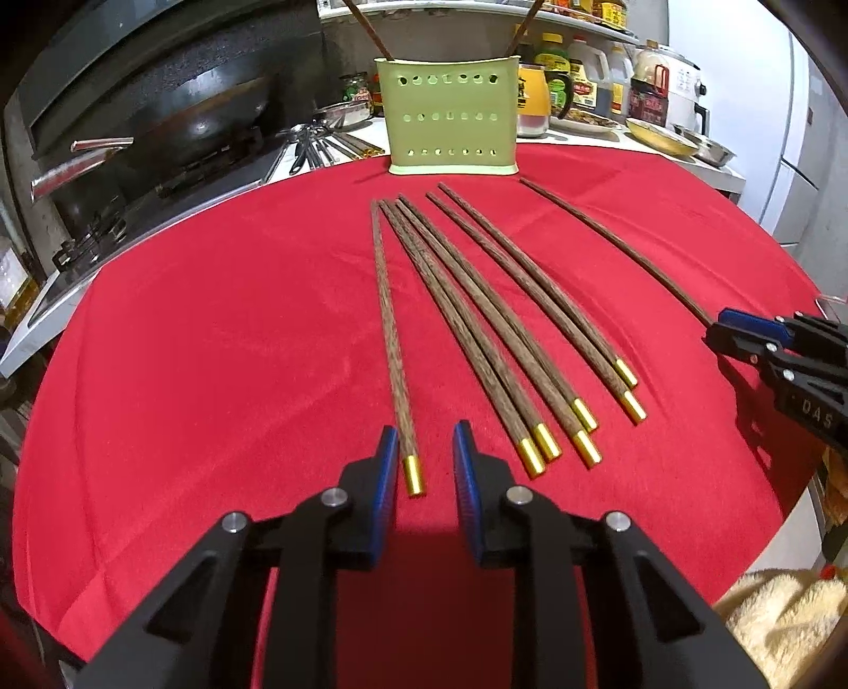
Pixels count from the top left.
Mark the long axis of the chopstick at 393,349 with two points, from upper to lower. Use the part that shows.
372,201 and 417,496
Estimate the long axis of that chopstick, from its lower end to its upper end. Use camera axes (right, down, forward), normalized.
x=-0.18, y=-0.74, z=0.64
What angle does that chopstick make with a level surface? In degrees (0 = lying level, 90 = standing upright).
1°.
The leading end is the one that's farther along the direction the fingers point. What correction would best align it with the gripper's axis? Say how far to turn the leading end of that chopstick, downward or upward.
Turn it down by 36°.
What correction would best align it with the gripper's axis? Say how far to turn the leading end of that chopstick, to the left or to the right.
Turn it right by 12°.
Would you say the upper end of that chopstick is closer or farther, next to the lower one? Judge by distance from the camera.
Farther.
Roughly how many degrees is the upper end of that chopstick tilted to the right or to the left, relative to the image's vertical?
Left by 9°.
